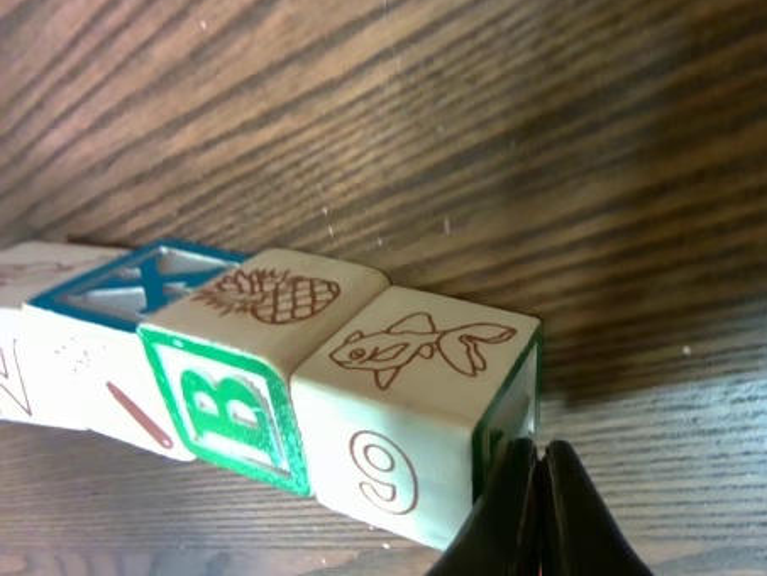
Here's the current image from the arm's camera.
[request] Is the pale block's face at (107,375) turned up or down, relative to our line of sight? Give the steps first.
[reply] Normal (right, down, forward): [-0.55, 0.42, -0.72]
Result: Down
